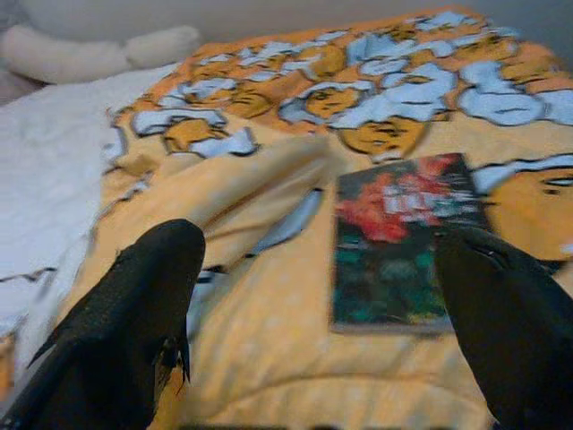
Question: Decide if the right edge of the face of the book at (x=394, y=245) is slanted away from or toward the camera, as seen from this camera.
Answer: Toward

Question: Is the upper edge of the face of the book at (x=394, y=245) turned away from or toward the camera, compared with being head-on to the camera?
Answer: Away

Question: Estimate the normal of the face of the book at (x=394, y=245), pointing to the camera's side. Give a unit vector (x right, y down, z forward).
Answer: x=-0.30, y=-0.72, z=-0.63

